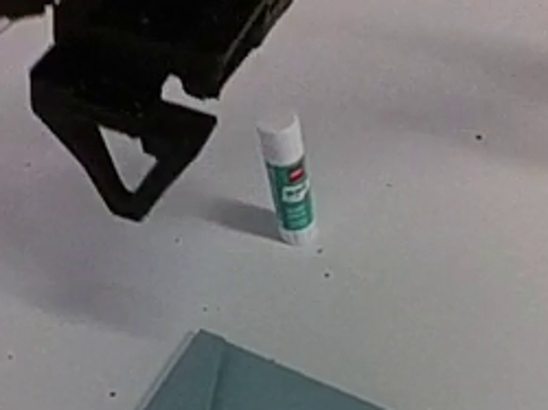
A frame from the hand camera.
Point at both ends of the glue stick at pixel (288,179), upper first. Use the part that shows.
(275,114) and (301,244)
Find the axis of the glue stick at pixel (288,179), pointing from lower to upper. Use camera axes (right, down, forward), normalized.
[-0.18, -0.81, -0.56]
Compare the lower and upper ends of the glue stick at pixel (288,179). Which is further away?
The lower end.
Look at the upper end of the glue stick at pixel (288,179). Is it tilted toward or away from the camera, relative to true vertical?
Away from the camera.
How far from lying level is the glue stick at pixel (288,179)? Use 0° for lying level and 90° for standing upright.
79 degrees.
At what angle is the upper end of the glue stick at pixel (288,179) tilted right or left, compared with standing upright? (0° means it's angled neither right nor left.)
1 degree left.
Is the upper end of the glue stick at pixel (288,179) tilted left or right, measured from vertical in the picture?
Left.
